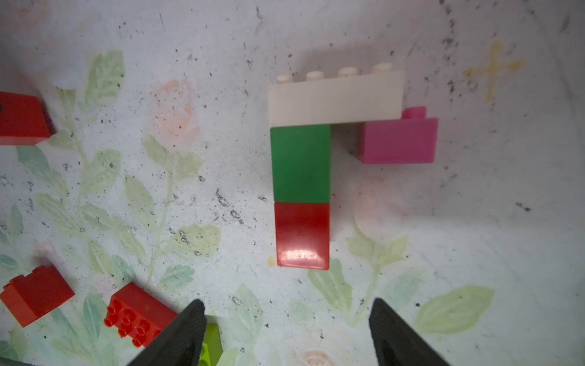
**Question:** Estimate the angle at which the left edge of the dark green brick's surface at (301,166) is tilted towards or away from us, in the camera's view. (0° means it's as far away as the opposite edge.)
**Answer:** Away by 10°

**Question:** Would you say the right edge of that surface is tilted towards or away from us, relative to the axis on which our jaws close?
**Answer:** Towards

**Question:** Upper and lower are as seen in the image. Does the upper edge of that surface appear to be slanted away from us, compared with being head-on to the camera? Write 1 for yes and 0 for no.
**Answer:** 0

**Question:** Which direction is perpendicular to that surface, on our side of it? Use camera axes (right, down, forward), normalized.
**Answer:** (-0.21, 0.21, -0.95)

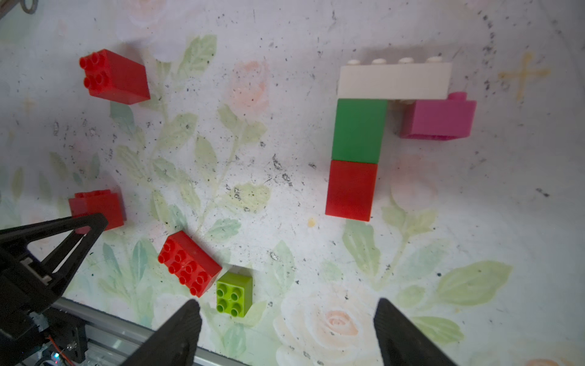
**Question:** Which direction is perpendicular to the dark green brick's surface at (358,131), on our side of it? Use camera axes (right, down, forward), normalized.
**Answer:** (-0.28, 0.12, -0.95)

